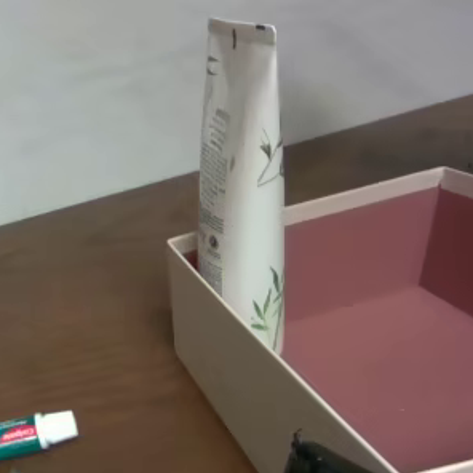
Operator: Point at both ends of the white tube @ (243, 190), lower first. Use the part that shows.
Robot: (248, 352) and (236, 14)
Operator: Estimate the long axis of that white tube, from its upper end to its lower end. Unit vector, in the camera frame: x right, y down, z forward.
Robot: [0.05, 0.93, 0.37]
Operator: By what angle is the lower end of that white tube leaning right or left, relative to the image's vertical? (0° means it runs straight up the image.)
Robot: 2° right
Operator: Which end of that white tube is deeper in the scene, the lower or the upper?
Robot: Lower
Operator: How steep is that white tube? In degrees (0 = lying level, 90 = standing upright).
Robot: 84°
